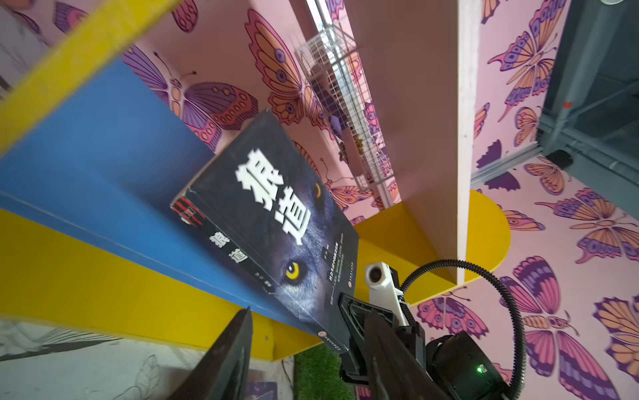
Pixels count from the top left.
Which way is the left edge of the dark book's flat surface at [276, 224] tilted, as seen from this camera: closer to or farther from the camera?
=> Closer.
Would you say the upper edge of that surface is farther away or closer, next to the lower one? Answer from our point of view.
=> Farther away.
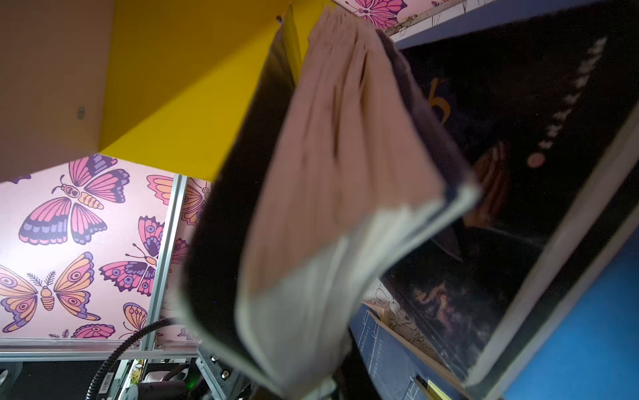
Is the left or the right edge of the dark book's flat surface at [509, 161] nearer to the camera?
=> Right.
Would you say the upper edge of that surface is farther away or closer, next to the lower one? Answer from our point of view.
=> Farther away.
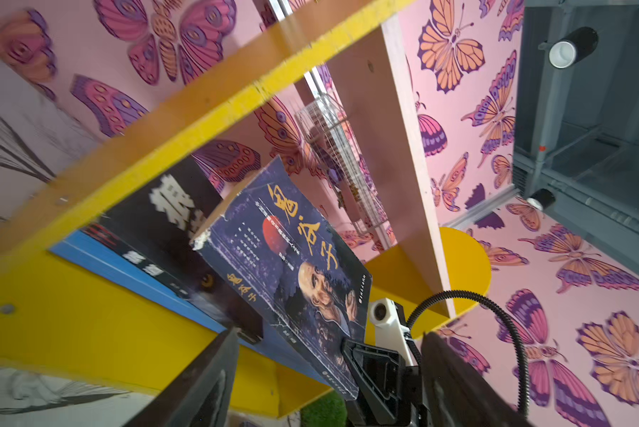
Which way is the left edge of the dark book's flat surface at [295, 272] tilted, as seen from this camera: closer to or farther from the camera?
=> Closer.
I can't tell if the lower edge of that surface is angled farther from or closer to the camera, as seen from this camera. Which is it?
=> Closer.
